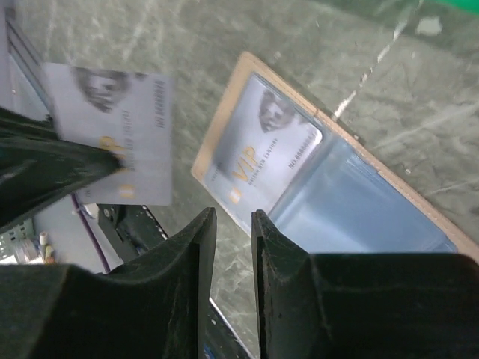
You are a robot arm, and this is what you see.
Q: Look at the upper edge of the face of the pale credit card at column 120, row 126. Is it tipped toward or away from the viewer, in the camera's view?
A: toward
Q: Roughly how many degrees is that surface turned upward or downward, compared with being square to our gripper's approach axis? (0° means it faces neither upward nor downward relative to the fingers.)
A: 10° up
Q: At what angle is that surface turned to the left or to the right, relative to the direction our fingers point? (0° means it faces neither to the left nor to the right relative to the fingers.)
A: 6° right
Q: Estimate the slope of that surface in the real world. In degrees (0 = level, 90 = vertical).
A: 51°
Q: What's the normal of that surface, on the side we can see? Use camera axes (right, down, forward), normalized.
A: x=0.08, y=0.65, z=-0.75
